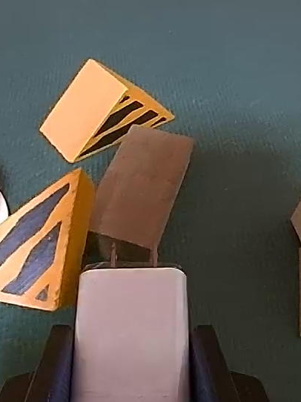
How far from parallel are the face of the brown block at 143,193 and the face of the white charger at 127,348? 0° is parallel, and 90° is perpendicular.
7 deg
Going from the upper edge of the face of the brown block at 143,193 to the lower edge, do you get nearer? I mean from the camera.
yes
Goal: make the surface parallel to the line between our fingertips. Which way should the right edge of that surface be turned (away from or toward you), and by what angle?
turn it toward me by 3 deg
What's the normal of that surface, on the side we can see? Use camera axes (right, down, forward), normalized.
x=0.08, y=-0.64, z=-0.76
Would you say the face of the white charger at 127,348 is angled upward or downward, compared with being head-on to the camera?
up
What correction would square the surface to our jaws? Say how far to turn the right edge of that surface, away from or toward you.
turn it away from me by 3 deg
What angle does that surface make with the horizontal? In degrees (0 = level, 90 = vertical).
7 deg
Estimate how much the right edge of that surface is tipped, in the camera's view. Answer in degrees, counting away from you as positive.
-3
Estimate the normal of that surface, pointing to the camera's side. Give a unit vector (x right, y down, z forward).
x=-0.02, y=-0.58, z=-0.81
